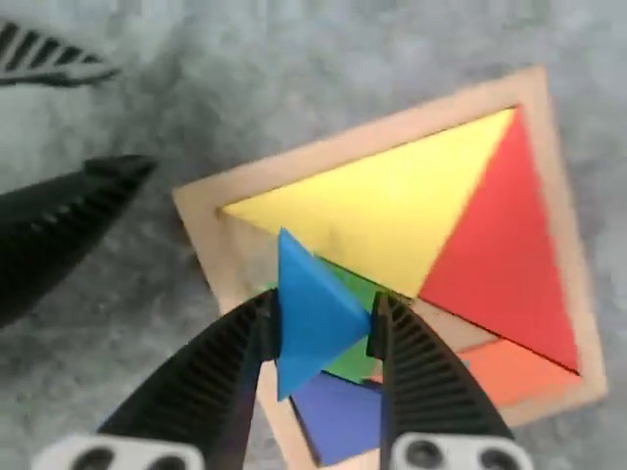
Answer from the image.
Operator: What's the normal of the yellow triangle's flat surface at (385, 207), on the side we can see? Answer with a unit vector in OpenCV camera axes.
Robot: (0.04, 0.20, -0.98)
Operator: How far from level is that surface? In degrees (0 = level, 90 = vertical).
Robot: 2°
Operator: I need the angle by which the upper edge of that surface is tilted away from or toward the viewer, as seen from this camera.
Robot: 8° toward
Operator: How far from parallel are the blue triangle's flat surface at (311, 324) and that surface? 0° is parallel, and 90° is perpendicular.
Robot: 13°
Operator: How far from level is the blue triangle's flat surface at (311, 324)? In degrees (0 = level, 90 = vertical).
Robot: 15°
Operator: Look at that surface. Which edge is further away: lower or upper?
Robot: lower
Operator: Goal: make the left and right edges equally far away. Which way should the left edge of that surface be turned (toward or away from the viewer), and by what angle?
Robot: turn it 12° toward the viewer
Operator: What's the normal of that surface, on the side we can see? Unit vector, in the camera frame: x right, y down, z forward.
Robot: (-0.19, 0.22, -0.96)
